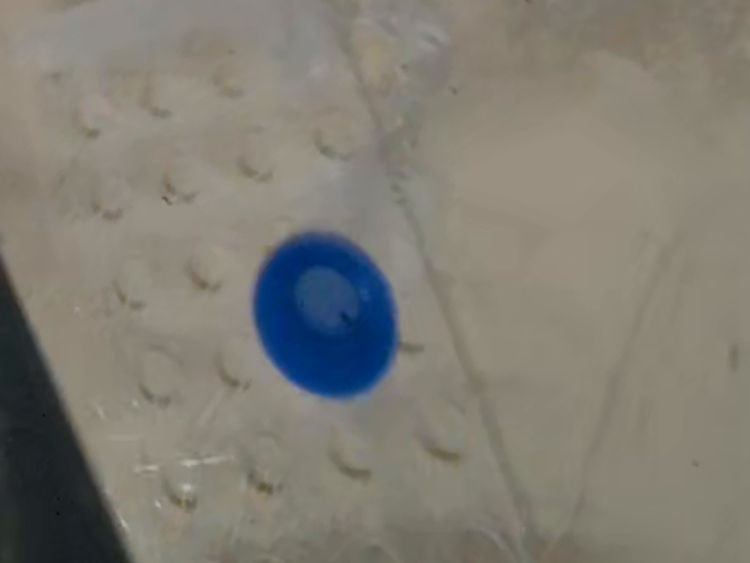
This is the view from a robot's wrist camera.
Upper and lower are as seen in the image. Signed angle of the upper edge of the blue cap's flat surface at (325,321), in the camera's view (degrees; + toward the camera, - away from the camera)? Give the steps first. Normal (right, down, forward): [0.10, -0.36, -0.93]
Result: -19
